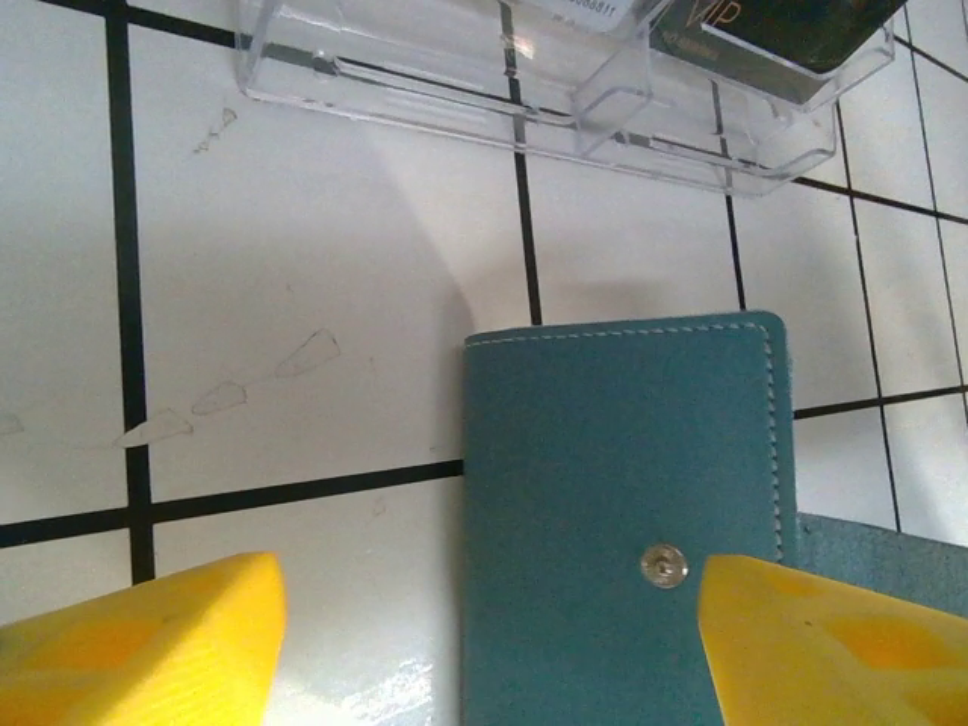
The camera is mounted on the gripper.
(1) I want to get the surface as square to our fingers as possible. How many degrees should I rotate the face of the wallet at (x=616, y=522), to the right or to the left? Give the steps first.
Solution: Normal (right, down, forward): x=-0.40, y=-0.08, z=-0.91
Fingers: x=0.00, y=-0.44, z=0.90
Result: turn it right by 27°
